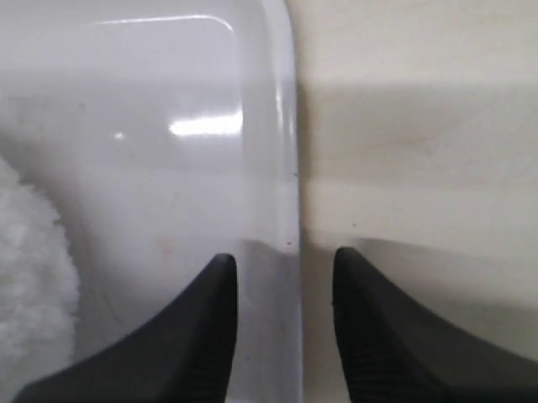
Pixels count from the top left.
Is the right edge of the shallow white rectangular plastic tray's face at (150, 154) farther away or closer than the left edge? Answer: closer
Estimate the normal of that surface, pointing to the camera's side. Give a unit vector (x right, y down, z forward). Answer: x=-0.24, y=0.17, z=-0.95
